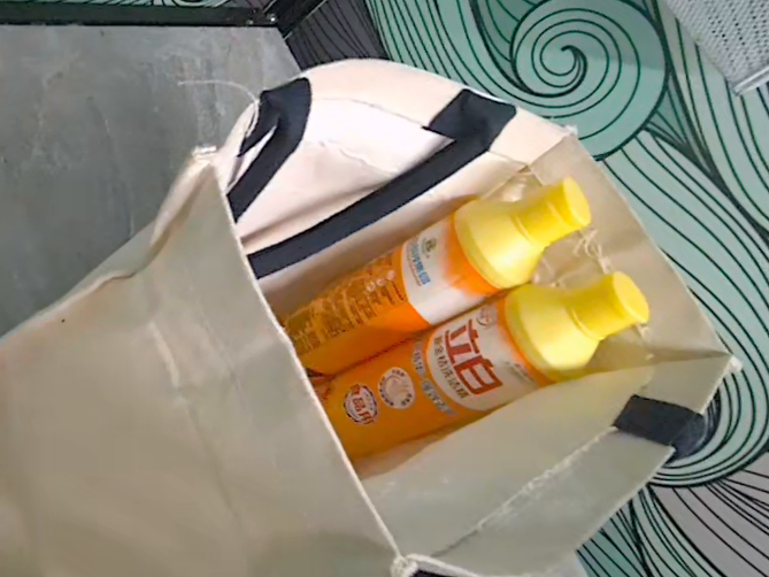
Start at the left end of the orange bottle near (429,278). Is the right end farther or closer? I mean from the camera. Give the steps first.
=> Ends: right (583,193); left (296,352)
Axis, left to right (right, down, forward): [0.79, -0.47, -0.39]
Result: closer
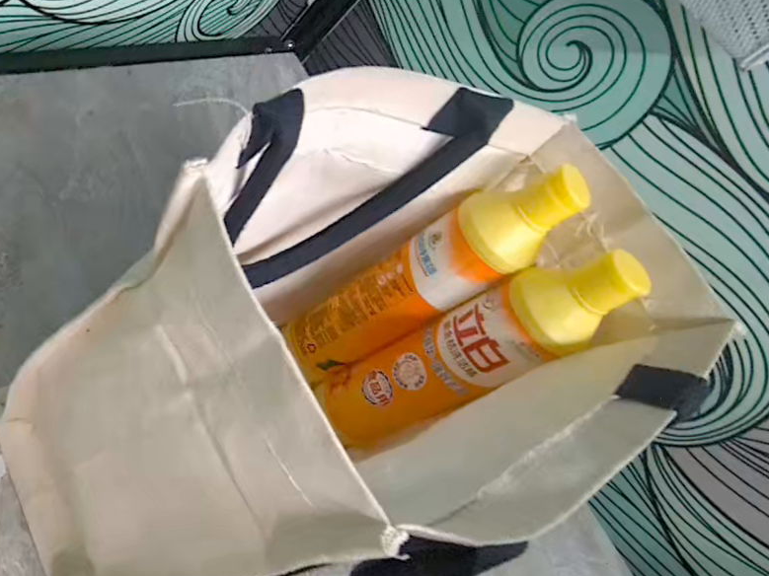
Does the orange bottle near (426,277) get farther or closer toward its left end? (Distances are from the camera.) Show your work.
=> Ends: left (295,359); right (584,177)
Axis, right to left (right, down, forward): [-0.75, 0.51, 0.42]
Result: farther
